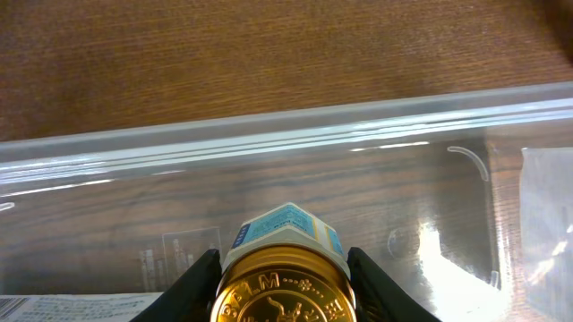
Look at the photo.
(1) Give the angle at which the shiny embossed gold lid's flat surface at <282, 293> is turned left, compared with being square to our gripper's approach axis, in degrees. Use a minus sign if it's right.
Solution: 2
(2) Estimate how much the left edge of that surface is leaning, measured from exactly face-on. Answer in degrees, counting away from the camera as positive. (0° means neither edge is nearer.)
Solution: 3
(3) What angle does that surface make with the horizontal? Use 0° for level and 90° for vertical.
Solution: 8 deg
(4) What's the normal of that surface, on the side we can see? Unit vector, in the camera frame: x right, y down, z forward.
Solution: x=-0.04, y=-0.02, z=-1.00
